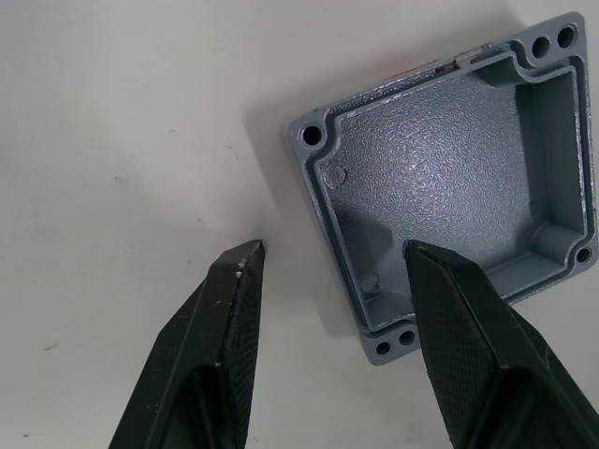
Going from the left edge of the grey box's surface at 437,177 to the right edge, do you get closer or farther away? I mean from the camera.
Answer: farther away
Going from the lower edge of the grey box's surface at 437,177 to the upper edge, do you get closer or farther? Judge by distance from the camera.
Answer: closer
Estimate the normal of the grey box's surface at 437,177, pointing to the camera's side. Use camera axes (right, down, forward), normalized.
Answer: (0.18, 0.28, -0.94)
